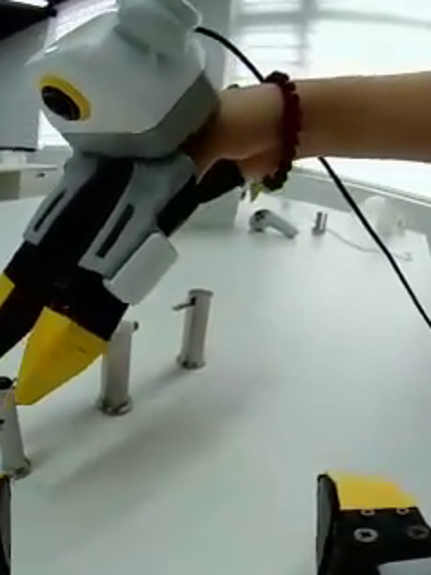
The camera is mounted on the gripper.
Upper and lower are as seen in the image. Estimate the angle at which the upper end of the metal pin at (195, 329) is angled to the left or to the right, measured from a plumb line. 2 degrees left.
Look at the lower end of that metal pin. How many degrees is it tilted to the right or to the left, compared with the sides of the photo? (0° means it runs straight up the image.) 6 degrees left.
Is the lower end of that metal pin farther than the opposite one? Yes.
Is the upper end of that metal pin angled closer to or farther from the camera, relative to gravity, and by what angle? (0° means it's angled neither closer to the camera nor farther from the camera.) 1 degree closer.
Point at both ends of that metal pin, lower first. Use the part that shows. (191, 369) and (199, 288)
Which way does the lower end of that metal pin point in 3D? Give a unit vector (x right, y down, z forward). [-0.10, 0.93, 0.34]
